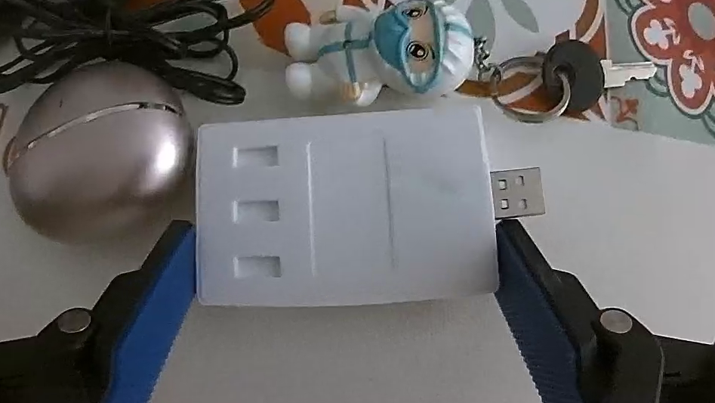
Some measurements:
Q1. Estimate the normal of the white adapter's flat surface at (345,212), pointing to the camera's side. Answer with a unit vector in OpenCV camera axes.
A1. x=-0.08, y=-0.15, z=-0.98

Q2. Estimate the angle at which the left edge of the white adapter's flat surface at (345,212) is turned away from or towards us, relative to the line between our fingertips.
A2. away by 7°

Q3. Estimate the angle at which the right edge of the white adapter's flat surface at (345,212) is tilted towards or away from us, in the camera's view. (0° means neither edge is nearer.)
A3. towards by 6°

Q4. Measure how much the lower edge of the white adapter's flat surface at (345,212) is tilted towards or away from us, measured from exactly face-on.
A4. towards by 7°

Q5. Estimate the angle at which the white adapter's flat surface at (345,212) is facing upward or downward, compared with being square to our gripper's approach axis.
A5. up by 35°

